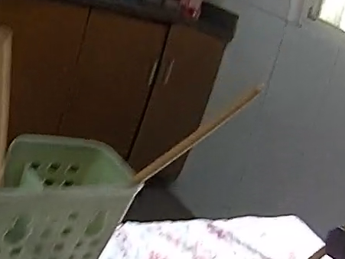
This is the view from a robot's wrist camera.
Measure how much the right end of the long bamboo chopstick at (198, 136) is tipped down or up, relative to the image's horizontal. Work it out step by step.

Ends: right (262, 87); left (132, 182)
Result: up by 36°

